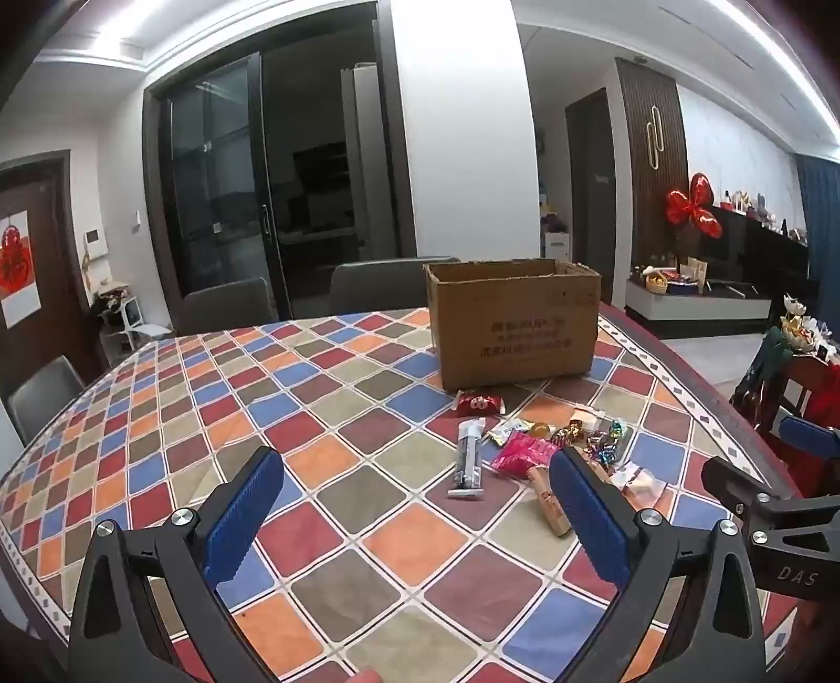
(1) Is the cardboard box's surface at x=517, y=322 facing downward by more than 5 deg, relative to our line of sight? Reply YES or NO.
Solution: YES
